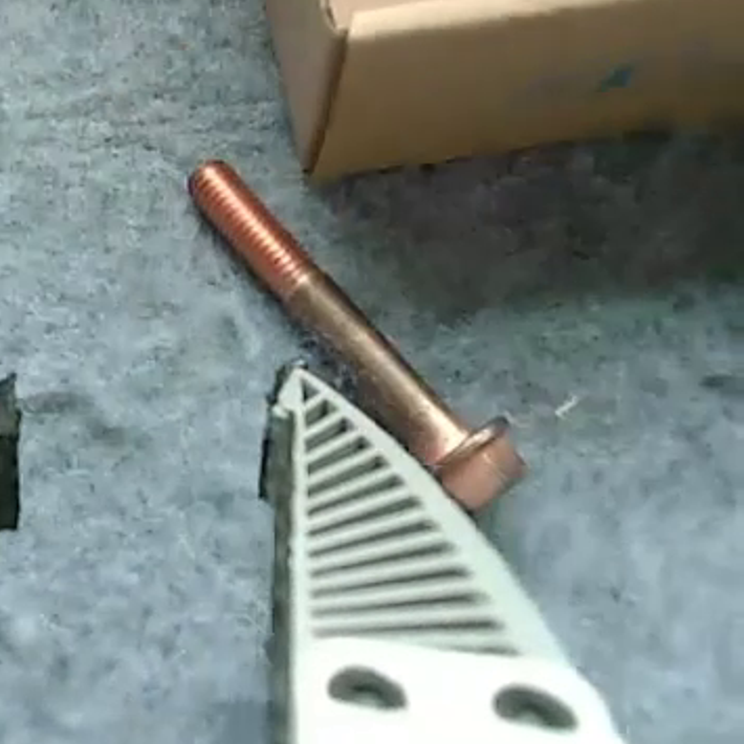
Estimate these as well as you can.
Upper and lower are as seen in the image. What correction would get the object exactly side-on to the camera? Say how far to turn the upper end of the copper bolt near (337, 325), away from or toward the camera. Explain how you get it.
Ends: upper (197, 169); lower (493, 499)
Axis, lower to upper (right, down, forward): [-0.64, -0.76, 0.12]
Result: turn it 10 degrees toward the camera
